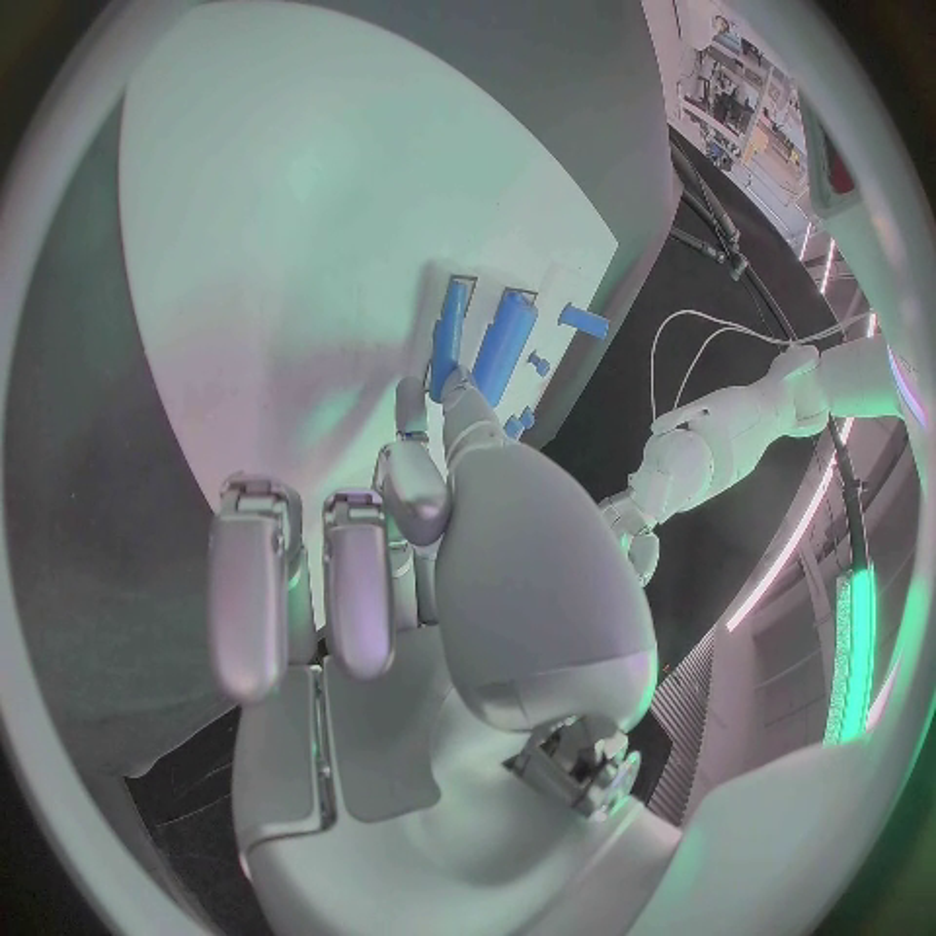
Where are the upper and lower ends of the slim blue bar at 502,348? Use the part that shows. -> 522,295 and 482,400
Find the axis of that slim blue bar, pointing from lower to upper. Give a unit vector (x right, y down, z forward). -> x=0.34, y=-0.64, z=-0.69
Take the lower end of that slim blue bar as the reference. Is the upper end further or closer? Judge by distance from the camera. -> closer
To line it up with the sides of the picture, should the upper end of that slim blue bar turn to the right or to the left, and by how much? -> turn it 21° to the left
